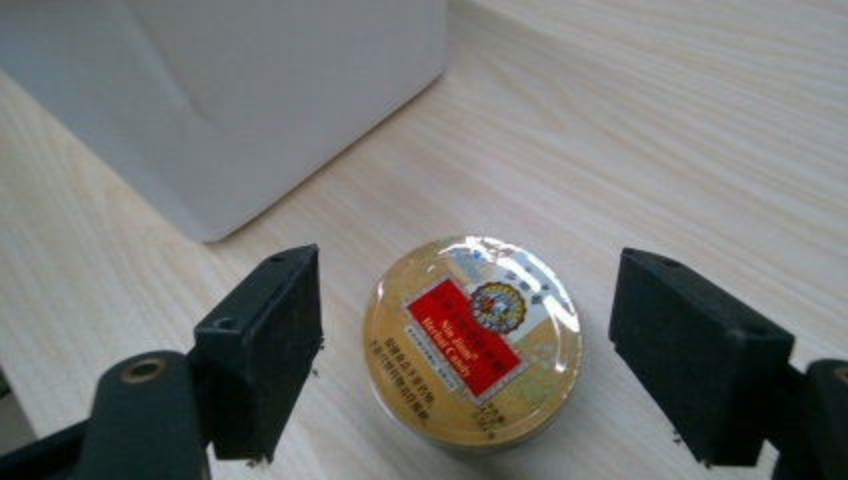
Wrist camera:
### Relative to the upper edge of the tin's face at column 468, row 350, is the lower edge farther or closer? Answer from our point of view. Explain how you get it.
Normal (right, down, forward): x=-0.05, y=-0.53, z=-0.85
Result: Closer.

